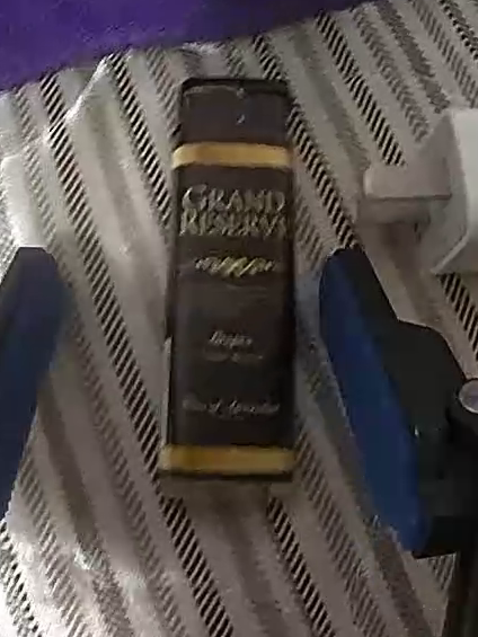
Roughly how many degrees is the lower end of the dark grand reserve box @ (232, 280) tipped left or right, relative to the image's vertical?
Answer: left by 2 degrees
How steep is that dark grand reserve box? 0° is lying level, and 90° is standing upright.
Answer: 0 degrees
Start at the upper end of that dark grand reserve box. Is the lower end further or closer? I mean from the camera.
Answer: closer
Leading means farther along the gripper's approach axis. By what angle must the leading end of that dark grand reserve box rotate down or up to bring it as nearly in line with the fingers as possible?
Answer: turn it down by 43 degrees
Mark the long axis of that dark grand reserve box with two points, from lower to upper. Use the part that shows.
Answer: (225, 482) and (237, 77)
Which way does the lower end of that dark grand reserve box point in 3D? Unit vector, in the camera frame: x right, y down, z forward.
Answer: (-0.02, 0.98, -0.22)
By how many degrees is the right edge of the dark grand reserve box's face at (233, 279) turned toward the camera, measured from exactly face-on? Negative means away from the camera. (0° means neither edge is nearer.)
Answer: -5
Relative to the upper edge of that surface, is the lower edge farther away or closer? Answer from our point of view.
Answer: closer
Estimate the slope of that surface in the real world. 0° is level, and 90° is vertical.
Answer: 2 degrees
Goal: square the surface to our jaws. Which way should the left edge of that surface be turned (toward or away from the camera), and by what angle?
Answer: 0 degrees
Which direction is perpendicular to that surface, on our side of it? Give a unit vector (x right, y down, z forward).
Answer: (0.08, -0.22, -0.97)
